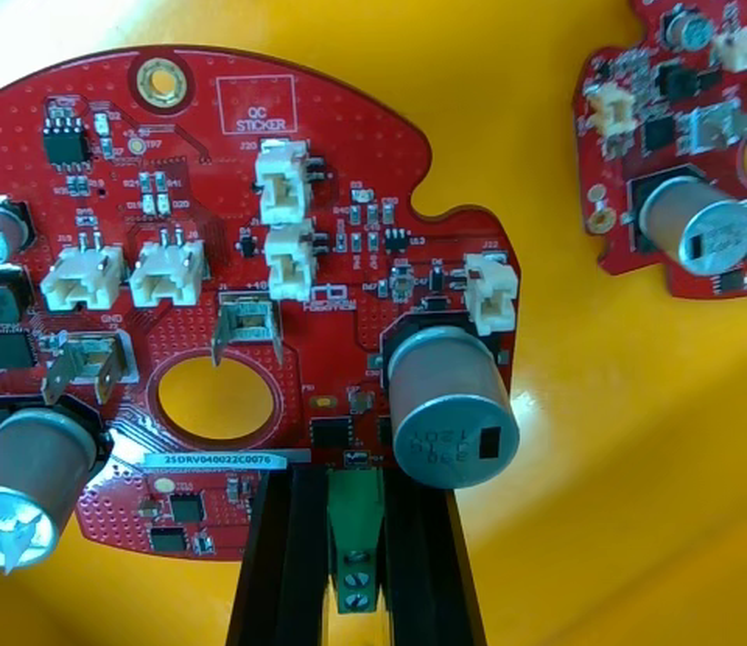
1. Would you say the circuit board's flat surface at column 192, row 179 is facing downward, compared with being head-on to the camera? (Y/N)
Y
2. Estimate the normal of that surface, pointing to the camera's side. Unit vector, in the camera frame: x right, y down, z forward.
(0.04, 0.52, -0.85)
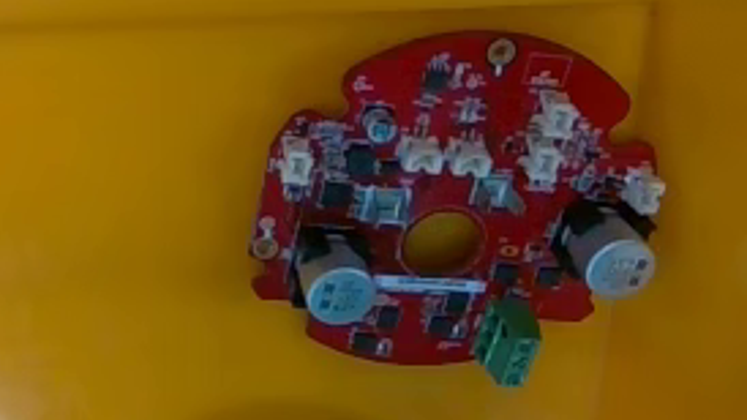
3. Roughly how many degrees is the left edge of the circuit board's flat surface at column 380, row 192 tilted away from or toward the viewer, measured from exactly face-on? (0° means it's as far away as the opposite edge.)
17 degrees toward
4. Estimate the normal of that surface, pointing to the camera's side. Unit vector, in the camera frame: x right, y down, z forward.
(0.24, 0.54, -0.81)
